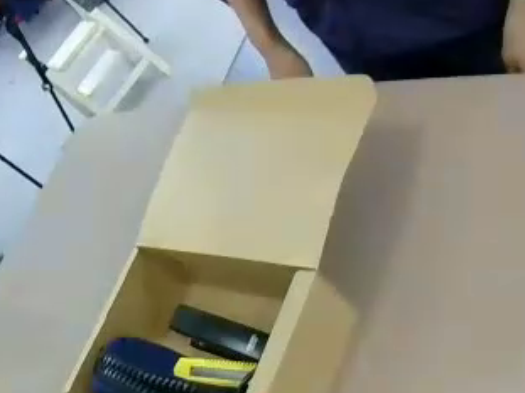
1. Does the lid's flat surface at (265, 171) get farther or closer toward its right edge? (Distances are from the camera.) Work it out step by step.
Normal (right, down, forward): x=-0.52, y=-0.52, z=-0.68
Result: Closer
